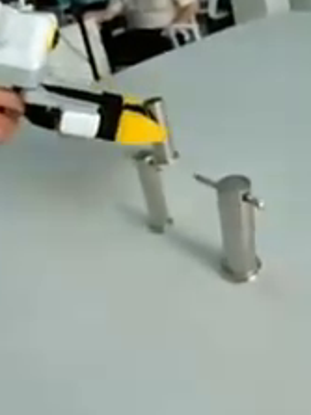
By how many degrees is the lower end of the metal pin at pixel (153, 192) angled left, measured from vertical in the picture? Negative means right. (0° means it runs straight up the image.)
-11
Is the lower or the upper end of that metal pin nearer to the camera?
The upper end.
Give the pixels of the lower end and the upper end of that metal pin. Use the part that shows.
(161, 233) and (145, 151)
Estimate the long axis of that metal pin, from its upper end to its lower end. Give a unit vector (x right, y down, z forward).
(0.16, 0.80, 0.57)
